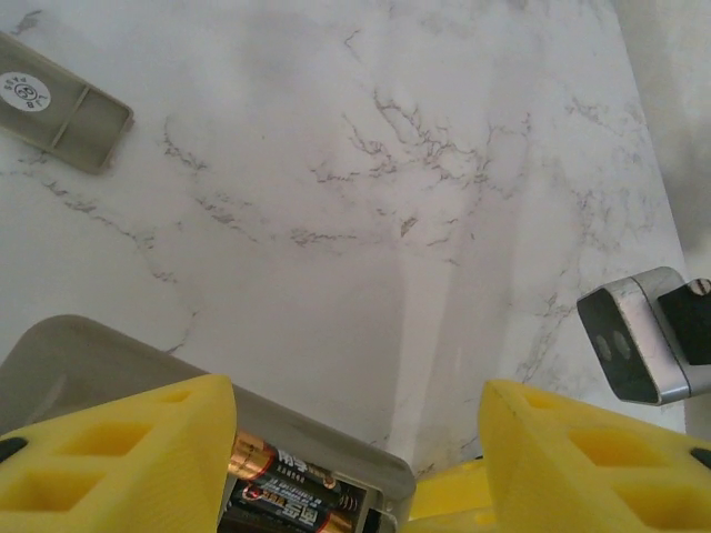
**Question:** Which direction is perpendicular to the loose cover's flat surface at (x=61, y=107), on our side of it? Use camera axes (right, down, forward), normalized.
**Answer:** [0.64, -0.16, -0.75]

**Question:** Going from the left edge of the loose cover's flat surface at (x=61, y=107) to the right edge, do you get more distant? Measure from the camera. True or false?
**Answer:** True

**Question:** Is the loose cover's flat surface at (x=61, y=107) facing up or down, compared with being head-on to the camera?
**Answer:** Up

